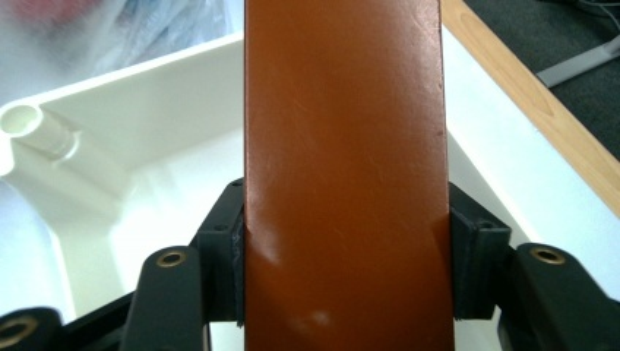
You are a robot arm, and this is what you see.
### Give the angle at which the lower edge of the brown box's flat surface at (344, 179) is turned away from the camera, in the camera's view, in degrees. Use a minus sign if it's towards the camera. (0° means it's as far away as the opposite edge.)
-3

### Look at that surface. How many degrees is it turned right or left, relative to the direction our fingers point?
Right by 1 deg.

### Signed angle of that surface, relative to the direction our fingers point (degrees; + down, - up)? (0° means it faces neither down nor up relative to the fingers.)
-20

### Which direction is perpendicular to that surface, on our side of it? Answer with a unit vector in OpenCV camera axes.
[0.02, -0.06, -1.00]

